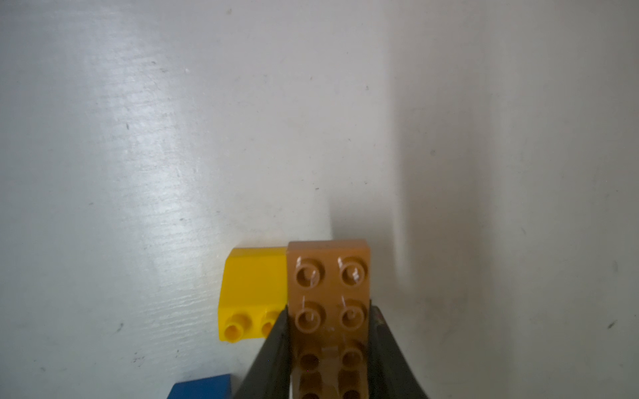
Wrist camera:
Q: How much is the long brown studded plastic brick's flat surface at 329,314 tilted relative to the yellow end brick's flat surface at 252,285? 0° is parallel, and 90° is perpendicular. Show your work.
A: Normal (right, down, forward): (-0.04, 0.09, -0.99)
Other normal: (0.11, -0.71, -0.69)
Result: 52 degrees
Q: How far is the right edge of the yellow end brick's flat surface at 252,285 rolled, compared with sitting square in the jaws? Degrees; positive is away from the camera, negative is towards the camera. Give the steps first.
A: Normal (right, down, forward): (0.11, -0.71, -0.69)
Line between the fingertips: (1.00, 0.01, -0.02)
Result: 7
